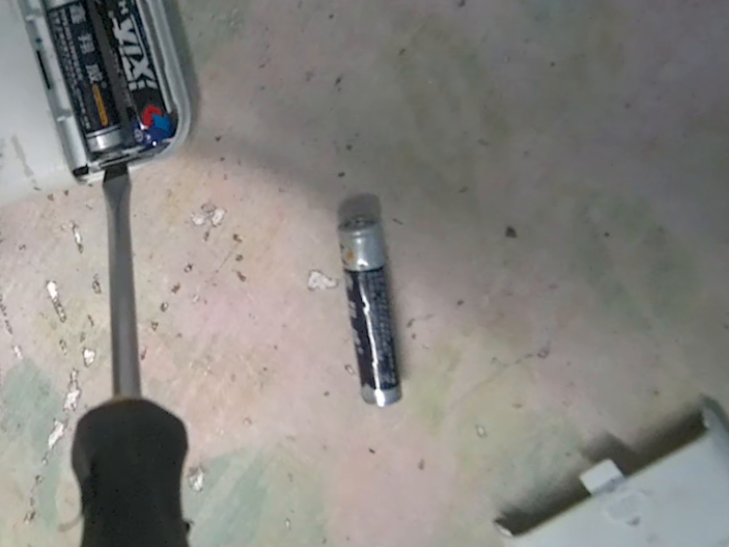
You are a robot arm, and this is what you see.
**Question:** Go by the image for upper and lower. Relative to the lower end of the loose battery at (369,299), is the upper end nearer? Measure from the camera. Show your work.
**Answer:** Ends: upper (356,196); lower (383,406)
Axis, lower to upper (right, down, forward): [-0.11, -0.95, -0.28]
Result: Yep

